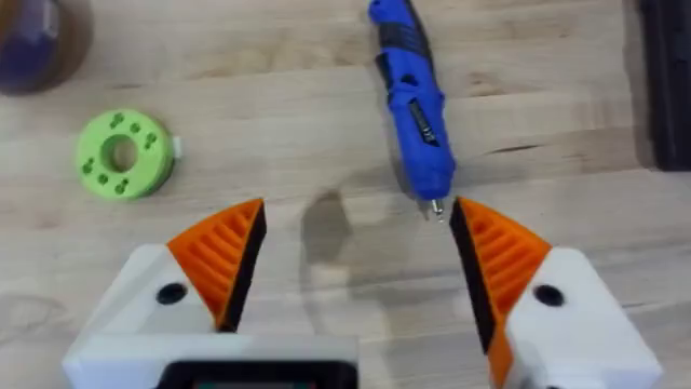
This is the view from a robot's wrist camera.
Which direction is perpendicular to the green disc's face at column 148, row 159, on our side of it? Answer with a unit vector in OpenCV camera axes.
[-0.01, -0.04, -1.00]
